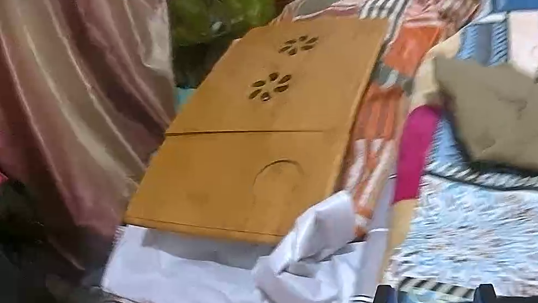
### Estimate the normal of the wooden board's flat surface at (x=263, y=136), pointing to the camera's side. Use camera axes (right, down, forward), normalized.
x=-0.33, y=-0.68, z=-0.65

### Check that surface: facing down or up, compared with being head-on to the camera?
Up

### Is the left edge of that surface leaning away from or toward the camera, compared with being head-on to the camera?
Away

